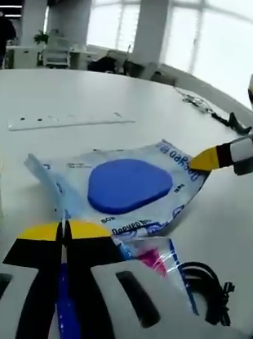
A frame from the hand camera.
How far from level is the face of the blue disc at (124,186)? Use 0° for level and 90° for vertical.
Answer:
2°
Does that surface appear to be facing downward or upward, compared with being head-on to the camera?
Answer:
upward
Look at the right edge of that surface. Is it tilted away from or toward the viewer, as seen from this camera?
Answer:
away from the viewer
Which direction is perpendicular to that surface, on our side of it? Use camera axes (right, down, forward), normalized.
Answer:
[0.32, -0.72, -0.61]
